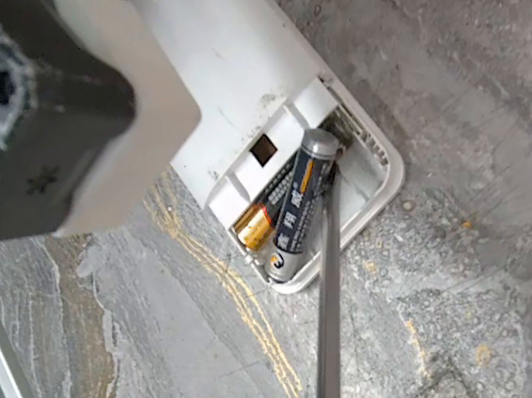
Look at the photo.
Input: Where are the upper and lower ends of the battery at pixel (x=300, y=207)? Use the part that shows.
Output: (x=323, y=129) and (x=278, y=282)
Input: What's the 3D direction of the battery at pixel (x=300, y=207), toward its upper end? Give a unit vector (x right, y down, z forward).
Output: [0.26, -0.90, -0.36]
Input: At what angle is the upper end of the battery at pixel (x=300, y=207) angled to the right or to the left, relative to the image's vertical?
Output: 16 deg to the right
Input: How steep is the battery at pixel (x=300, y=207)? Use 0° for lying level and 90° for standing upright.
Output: 15 deg
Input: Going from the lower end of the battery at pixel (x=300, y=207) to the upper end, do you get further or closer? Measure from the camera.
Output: Closer
